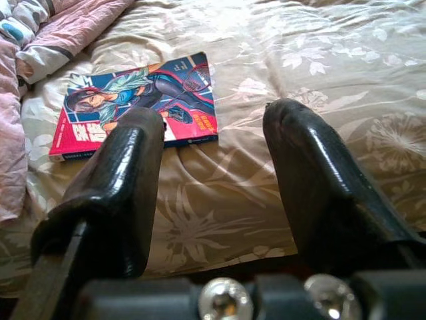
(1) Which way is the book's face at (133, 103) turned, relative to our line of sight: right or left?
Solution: Left
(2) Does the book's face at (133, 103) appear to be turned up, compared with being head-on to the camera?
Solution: Yes
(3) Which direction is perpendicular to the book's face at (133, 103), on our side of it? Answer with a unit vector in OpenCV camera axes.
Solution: (-0.08, -0.56, -0.82)
